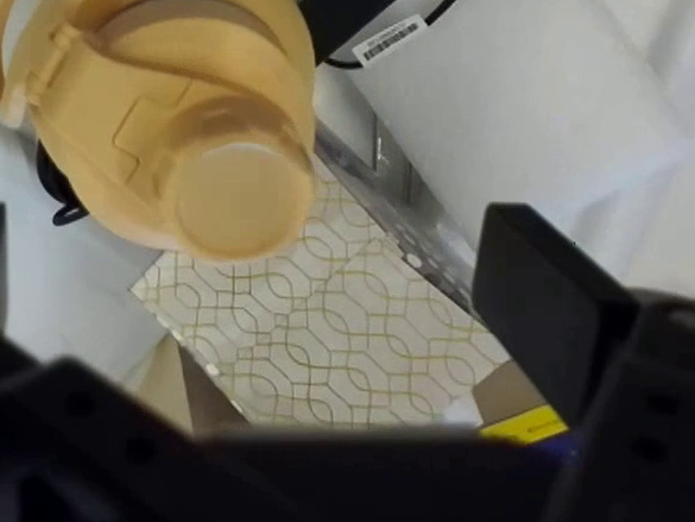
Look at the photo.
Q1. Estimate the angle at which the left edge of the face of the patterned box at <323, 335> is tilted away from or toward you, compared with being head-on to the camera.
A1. 3 deg away from me

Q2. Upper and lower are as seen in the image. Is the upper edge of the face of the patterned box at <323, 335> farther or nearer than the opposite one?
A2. Nearer

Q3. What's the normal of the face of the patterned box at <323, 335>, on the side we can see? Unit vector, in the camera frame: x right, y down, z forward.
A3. (-0.03, 0.24, -0.97)

